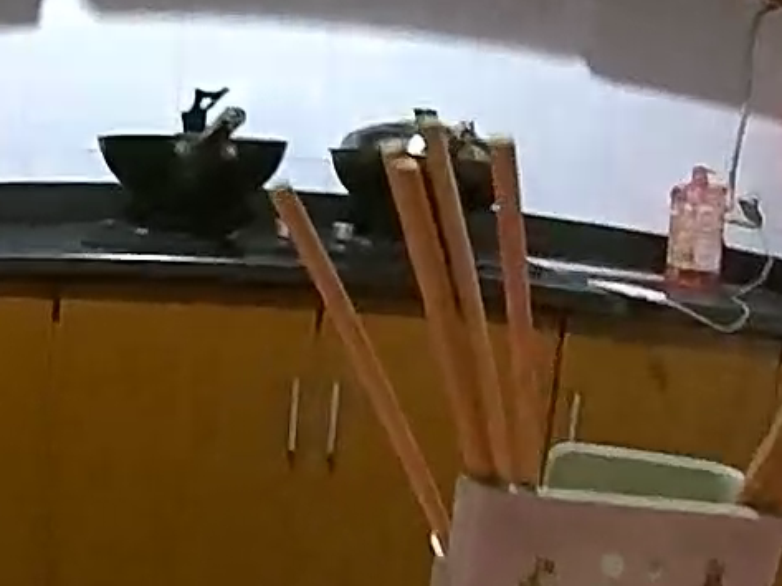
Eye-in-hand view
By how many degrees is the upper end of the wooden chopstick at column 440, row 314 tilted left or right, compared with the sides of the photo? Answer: Left by 13 deg.
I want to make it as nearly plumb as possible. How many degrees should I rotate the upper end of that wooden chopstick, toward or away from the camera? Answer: Turn it away from the camera by 25 deg.
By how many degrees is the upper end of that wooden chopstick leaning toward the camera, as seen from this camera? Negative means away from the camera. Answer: 30
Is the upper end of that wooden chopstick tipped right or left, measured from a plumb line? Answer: Left.
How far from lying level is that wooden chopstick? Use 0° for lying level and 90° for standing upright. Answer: 60 deg.
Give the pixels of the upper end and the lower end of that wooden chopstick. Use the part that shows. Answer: column 397, row 149 and column 477, row 482
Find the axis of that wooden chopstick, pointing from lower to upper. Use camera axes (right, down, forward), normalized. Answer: x=-0.22, y=-0.86, z=-0.46
